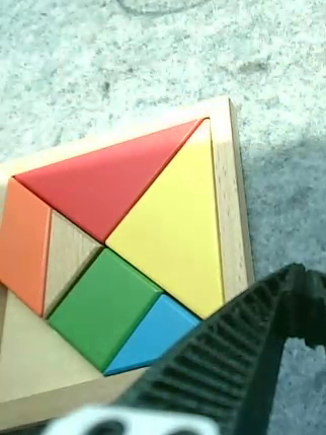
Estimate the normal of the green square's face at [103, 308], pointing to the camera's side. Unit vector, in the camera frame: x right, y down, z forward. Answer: (-0.52, -0.35, -0.78)
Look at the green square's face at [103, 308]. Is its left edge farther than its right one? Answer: Yes.
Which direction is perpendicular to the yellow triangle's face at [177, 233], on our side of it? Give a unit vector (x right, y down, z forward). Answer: (-0.51, -0.37, -0.77)
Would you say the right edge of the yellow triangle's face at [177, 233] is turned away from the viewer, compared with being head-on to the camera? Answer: No.
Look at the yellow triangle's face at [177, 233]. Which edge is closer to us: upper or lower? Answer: The lower edge.
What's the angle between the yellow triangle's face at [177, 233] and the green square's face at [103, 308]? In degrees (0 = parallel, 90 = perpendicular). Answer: 1 deg.
